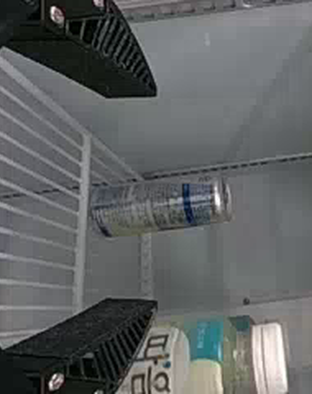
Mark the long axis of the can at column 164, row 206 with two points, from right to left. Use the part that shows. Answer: column 230, row 201 and column 90, row 213
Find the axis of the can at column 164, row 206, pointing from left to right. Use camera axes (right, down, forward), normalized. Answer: (0.94, -0.08, -0.33)
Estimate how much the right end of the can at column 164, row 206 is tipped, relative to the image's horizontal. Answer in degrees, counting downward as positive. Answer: -5
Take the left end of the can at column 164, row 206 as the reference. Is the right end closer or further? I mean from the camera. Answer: closer
